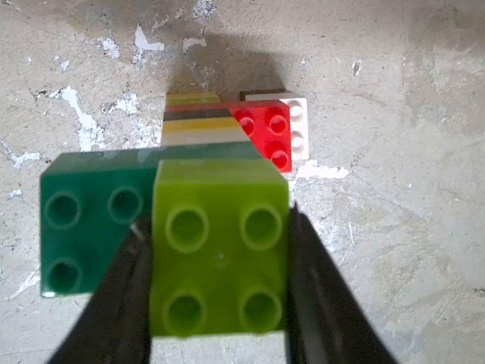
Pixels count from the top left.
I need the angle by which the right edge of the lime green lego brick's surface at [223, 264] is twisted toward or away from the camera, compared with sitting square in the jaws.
2 degrees away from the camera.
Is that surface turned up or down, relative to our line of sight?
Down.
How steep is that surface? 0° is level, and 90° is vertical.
7 degrees.
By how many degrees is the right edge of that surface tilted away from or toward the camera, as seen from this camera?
2 degrees away from the camera.
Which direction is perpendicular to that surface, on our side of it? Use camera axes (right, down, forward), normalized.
[0.08, 0.26, -0.96]
